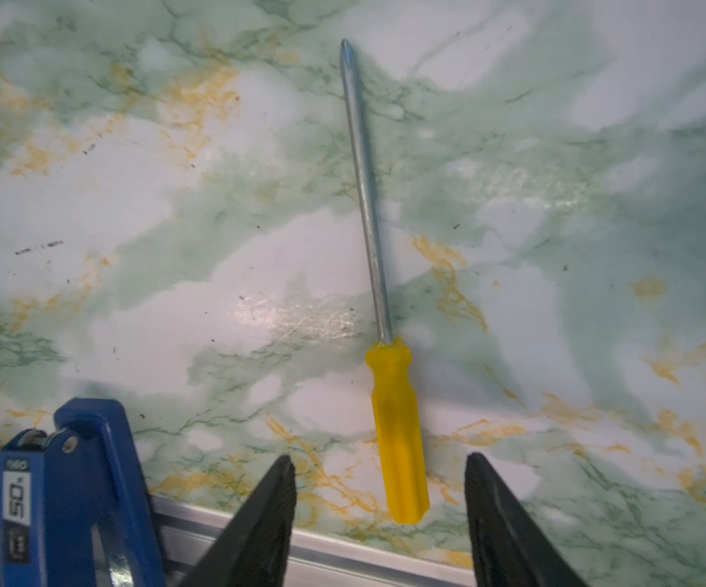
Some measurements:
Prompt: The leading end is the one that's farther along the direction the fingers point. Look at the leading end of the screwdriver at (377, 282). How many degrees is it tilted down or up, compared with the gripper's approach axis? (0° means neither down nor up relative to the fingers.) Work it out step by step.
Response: Ends: upper (345, 39); lower (411, 524)
Axis, lower to upper (right, down, forward): (-0.15, -0.98, -0.14)
Fingers: (0.04, -0.47, 0.88)
Result: up by 70°

